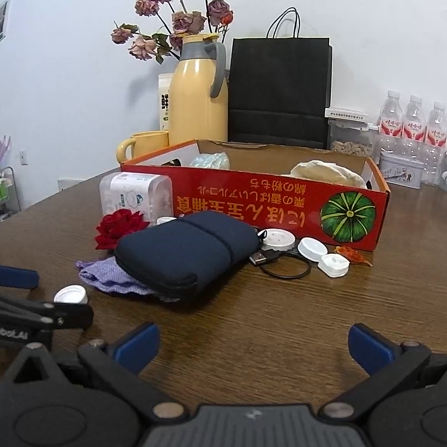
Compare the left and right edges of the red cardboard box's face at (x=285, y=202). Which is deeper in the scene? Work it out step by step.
Normal (right, down, forward): (-0.36, 0.42, -0.83)
Result: the left edge

